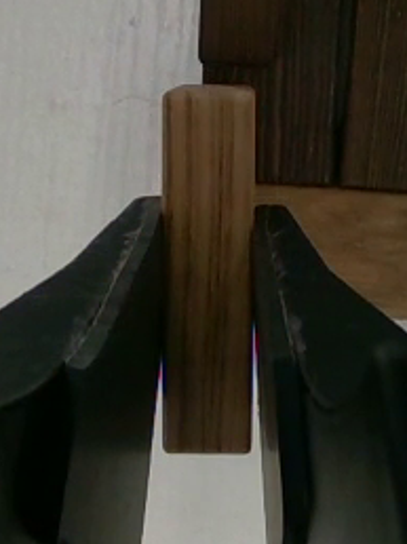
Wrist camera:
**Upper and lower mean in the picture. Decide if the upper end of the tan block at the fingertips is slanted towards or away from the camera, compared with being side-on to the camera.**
Towards

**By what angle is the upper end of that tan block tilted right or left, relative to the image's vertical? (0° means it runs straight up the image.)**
Left by 2°

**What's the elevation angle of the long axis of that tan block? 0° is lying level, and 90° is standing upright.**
8°

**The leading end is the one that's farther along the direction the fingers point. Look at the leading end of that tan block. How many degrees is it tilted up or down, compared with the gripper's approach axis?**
Up by 43°

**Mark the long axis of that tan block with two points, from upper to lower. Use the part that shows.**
(205,85) and (215,454)

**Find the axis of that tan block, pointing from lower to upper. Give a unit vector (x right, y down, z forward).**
(-0.03, -0.97, -0.23)

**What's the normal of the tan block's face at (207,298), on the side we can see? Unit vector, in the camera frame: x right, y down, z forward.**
(-0.01, 0.23, -0.97)

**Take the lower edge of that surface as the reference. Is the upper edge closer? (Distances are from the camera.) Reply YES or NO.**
YES

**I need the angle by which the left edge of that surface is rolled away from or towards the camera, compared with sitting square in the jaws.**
Towards by 2°

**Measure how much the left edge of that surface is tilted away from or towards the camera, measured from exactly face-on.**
0°

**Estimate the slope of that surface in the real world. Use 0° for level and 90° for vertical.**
11°

